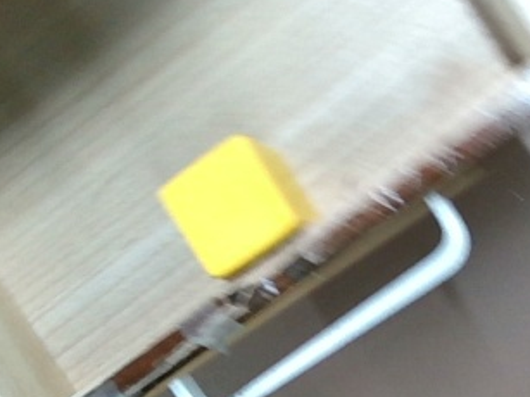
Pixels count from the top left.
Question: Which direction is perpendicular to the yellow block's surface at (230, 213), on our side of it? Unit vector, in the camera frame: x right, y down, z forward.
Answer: x=-0.37, y=-0.10, z=-0.93

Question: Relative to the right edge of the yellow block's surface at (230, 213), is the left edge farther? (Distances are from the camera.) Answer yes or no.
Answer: yes

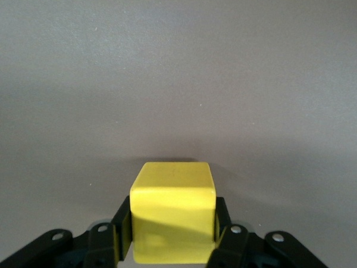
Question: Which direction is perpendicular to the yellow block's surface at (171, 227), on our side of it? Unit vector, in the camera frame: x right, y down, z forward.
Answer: x=-0.02, y=0.15, z=-0.99

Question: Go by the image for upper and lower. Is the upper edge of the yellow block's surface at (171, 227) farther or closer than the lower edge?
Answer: closer

